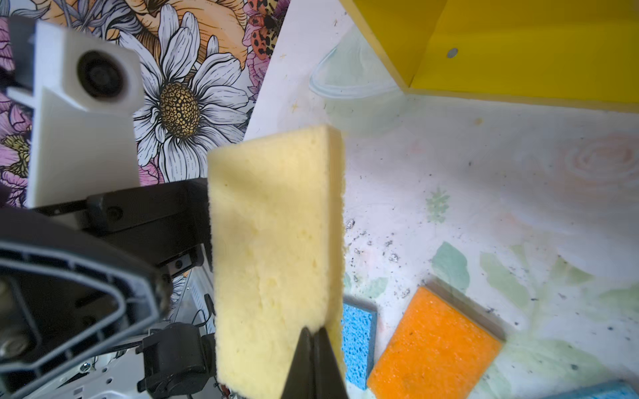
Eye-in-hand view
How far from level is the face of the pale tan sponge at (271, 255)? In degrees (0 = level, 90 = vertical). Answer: 18 degrees
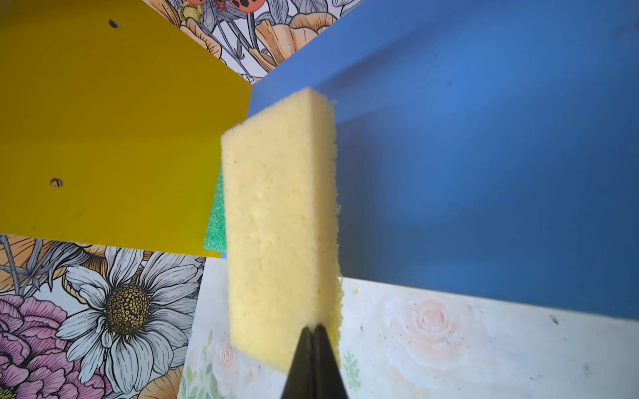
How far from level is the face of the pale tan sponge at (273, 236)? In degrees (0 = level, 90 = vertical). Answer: 13 degrees
